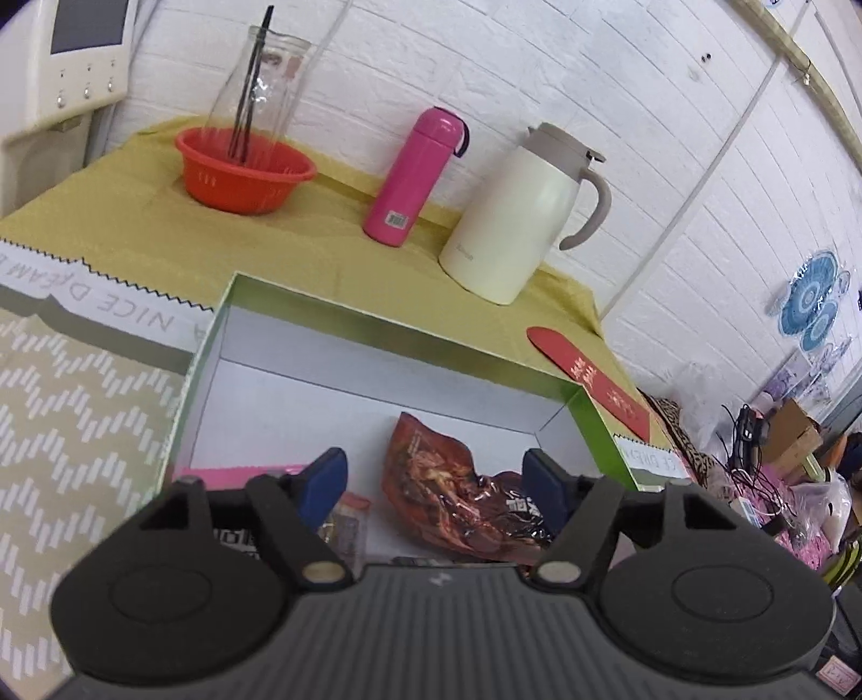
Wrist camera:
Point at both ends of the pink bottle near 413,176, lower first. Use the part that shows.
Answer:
379,241 and 449,112
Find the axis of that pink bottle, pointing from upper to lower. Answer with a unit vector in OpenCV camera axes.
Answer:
[-0.46, 0.77, 0.44]
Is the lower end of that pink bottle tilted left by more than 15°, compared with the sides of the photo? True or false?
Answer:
True.
